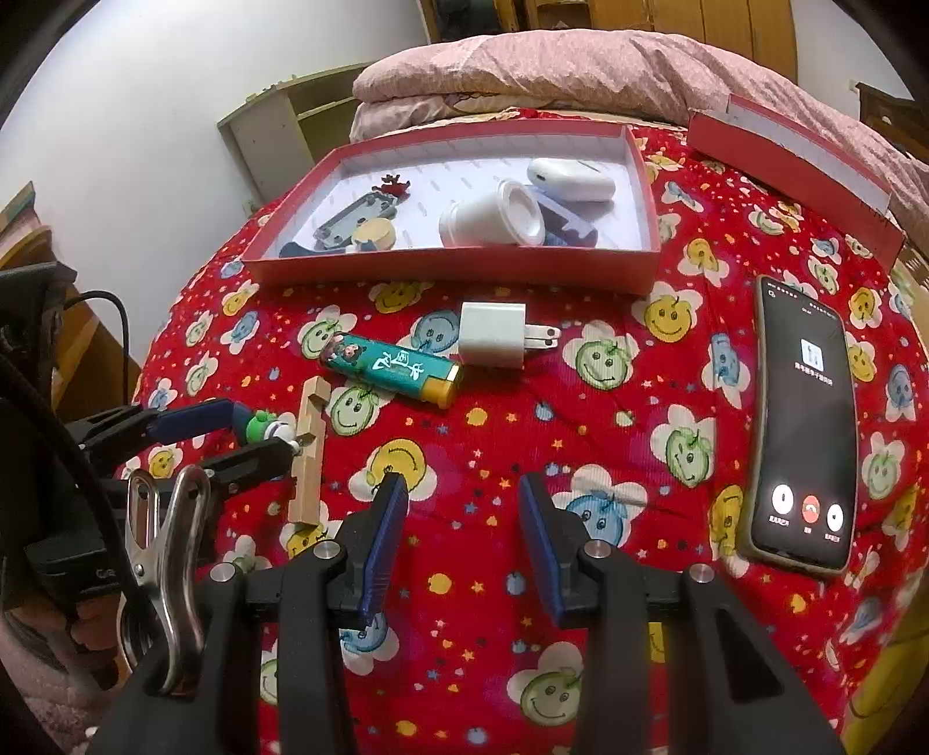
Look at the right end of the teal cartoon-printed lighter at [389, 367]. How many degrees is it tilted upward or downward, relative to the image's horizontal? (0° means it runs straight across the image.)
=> 20 degrees down
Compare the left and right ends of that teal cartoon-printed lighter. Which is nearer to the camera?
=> right
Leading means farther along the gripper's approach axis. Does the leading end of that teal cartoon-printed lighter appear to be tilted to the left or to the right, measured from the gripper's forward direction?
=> left
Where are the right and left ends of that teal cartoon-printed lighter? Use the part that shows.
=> [455, 391] and [324, 343]
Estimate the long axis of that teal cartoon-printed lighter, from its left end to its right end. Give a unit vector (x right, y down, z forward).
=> [0.89, 0.30, -0.35]
